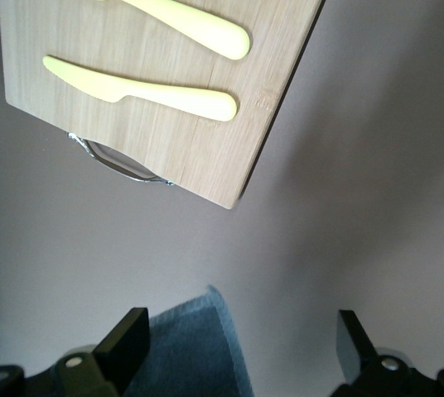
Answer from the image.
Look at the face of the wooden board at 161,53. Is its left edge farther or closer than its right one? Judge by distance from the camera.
Farther
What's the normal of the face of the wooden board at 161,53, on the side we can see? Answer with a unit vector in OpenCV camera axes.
[-0.35, 0.44, -0.83]
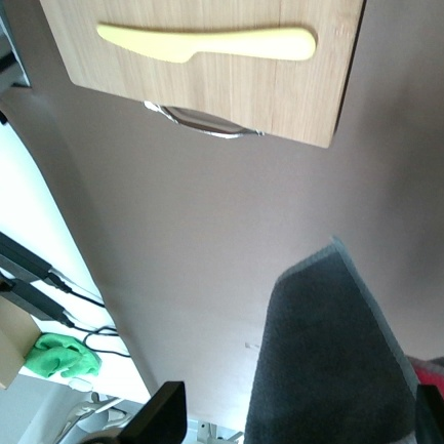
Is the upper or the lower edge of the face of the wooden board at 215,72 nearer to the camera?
The upper edge
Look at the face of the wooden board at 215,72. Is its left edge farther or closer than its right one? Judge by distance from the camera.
Farther
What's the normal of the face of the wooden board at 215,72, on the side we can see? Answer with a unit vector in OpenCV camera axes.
[-0.34, 0.72, -0.61]
